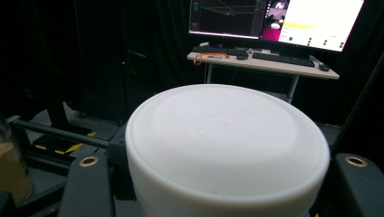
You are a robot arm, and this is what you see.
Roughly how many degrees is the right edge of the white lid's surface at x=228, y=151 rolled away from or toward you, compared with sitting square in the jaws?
Away from me by 1°
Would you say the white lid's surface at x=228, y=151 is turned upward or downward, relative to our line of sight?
Upward
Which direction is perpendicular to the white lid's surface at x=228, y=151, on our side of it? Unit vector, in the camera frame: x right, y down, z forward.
x=0.03, y=-0.82, z=-0.58
